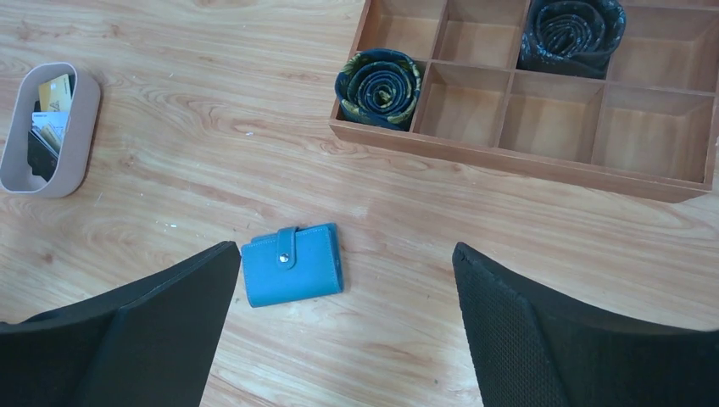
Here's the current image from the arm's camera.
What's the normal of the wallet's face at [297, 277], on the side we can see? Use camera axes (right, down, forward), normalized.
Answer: x=-0.20, y=-0.18, z=-0.96
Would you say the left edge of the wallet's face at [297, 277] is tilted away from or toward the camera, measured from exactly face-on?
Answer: Away from the camera
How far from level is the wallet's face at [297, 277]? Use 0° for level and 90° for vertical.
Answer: 1°
